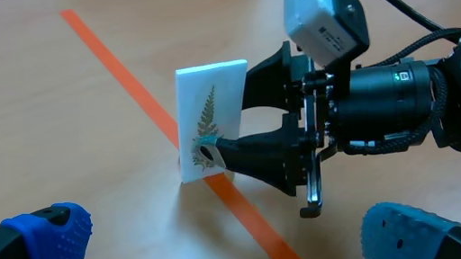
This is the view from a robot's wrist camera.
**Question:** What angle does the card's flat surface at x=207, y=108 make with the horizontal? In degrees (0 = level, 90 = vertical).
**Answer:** 83°

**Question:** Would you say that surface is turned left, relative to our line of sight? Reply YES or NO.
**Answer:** NO

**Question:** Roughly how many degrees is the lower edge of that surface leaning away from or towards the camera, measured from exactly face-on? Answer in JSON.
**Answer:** {"direction": "away", "degrees": 35}

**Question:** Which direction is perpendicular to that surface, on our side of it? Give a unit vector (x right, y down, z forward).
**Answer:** [0.39, 0.59, -0.71]

